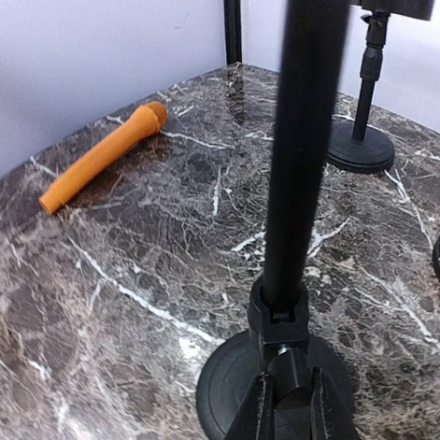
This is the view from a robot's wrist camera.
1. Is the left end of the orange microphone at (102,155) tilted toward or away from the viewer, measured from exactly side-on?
toward
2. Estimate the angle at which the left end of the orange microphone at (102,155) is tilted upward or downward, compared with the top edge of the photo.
down by 39°
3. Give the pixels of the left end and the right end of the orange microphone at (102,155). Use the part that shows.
(43,207) and (165,108)
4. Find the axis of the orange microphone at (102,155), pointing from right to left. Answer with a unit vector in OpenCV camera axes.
x=-0.57, y=0.66, z=-0.49
